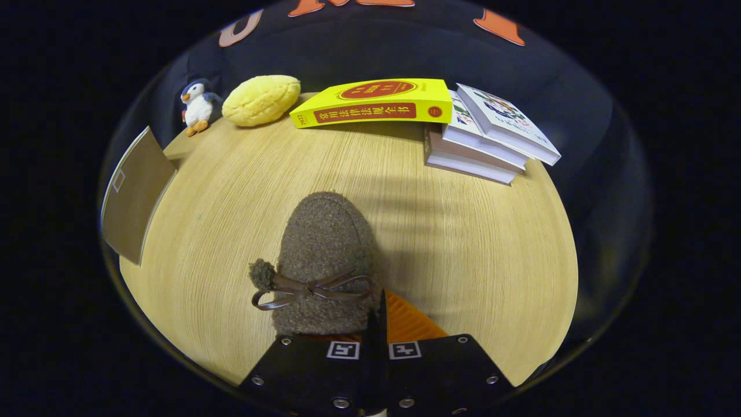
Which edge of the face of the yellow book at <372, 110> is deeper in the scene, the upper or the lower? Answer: Lower
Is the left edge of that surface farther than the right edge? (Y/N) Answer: Y
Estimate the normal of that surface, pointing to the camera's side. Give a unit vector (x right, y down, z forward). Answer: [-0.29, 0.73, -0.61]
